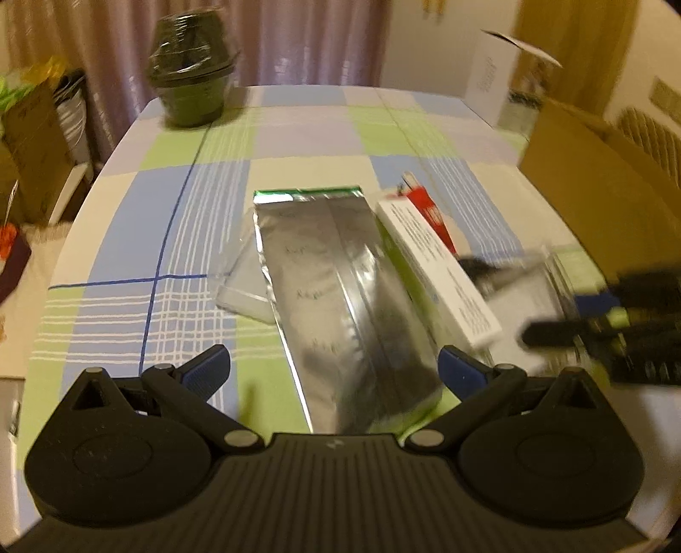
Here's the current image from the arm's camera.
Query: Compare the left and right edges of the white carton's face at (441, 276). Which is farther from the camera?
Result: right
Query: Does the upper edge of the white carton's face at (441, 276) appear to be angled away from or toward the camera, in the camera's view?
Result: away
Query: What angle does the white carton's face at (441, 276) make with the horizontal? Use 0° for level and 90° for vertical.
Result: 4 degrees
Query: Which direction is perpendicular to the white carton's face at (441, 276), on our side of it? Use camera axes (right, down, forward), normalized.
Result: x=0.07, y=-0.65, z=-0.76
